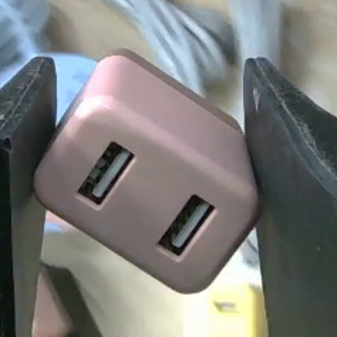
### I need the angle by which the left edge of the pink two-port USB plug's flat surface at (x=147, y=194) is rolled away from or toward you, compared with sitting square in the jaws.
4° away from me.

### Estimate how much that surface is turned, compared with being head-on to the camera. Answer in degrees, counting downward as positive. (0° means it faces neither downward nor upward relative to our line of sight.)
23

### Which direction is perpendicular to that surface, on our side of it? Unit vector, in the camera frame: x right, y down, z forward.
(-0.06, 0.35, -0.93)

